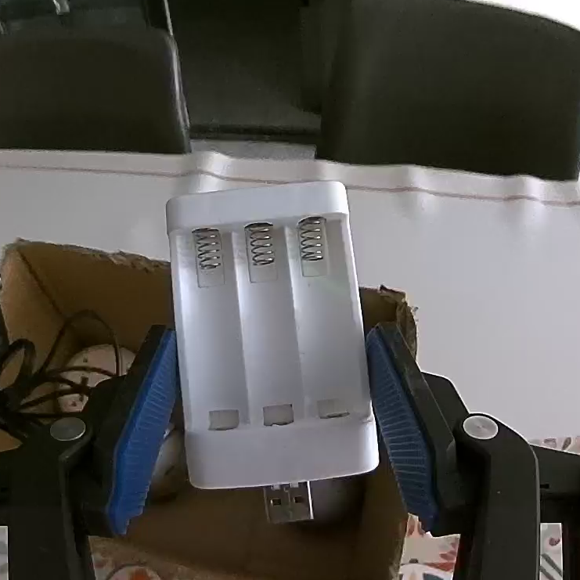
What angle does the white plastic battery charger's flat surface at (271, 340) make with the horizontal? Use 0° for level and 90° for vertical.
26 deg
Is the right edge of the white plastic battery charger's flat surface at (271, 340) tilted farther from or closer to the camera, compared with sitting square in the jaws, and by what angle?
closer by 2 deg
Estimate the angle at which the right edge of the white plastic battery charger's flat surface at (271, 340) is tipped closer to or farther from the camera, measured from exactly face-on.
closer by 2 deg
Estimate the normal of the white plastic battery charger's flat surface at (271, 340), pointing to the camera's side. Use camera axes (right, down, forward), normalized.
x=0.00, y=-0.12, z=-0.99
